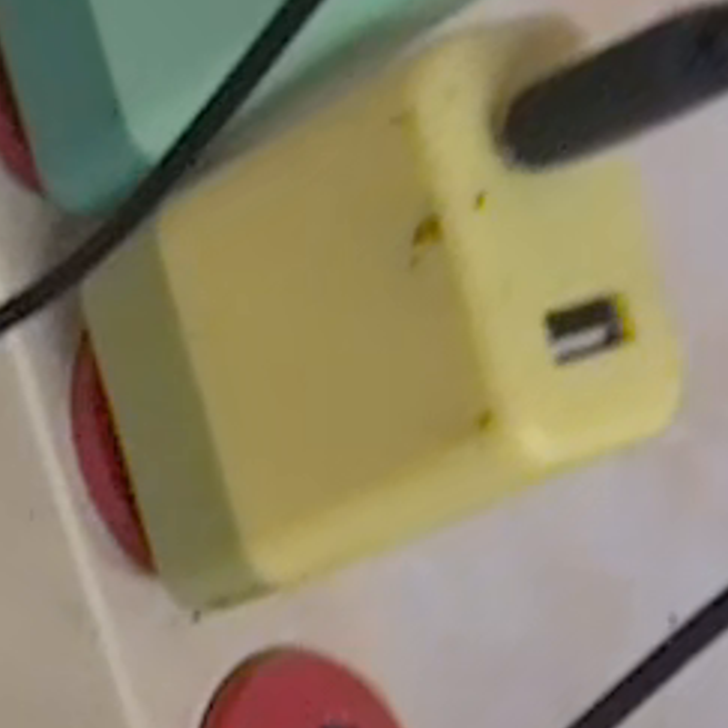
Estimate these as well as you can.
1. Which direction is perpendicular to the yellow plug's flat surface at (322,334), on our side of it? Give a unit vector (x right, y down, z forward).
(-0.55, 0.11, -0.83)
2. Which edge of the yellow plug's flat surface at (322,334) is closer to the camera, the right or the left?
The right edge.
